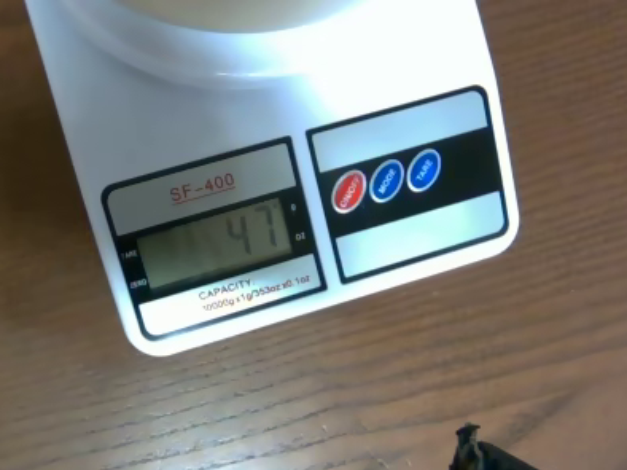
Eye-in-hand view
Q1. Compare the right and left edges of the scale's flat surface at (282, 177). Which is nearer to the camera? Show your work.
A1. Normal (right, down, forward): (0.32, 0.01, -0.95)
Result: left

